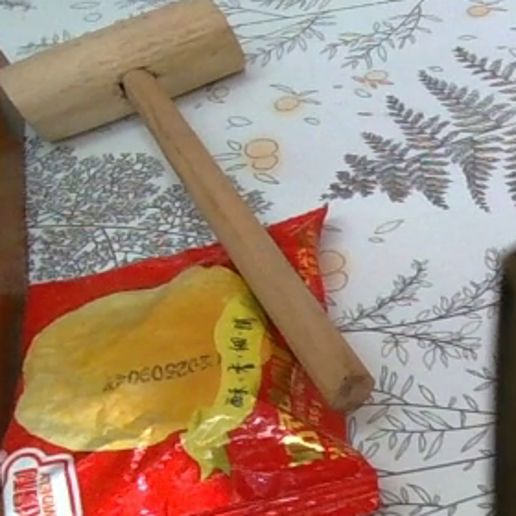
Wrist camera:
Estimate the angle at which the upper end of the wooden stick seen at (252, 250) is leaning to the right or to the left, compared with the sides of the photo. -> 34° to the left
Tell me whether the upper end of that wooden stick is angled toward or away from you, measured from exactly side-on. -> away from me
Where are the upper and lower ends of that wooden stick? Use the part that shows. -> (131, 71) and (358, 406)
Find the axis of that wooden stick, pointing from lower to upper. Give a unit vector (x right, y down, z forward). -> [-0.37, -0.58, 0.73]
